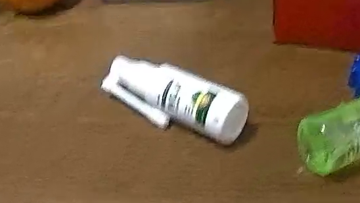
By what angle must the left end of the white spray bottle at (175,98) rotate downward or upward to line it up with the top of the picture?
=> turn it downward by 21°
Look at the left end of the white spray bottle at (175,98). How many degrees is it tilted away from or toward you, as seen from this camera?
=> away from me by 37°
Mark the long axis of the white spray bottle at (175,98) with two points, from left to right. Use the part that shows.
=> (105,71) and (246,125)
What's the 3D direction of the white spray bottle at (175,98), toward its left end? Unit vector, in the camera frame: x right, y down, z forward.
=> (-0.76, -0.29, 0.58)
